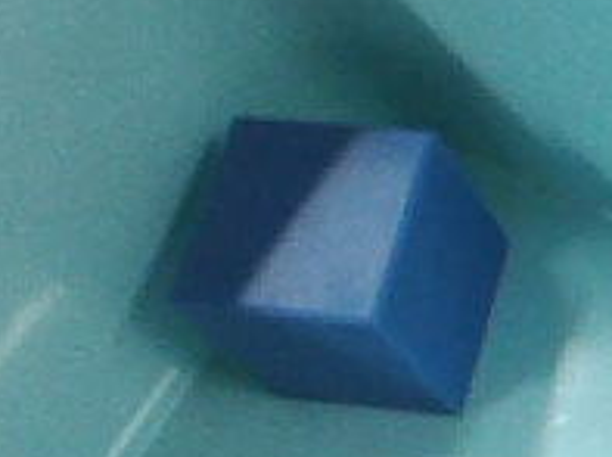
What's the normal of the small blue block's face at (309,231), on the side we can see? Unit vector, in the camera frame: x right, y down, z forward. [-0.41, -0.52, -0.75]
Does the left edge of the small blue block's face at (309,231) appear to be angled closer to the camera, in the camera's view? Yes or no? No
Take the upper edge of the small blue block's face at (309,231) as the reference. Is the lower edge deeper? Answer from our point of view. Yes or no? No
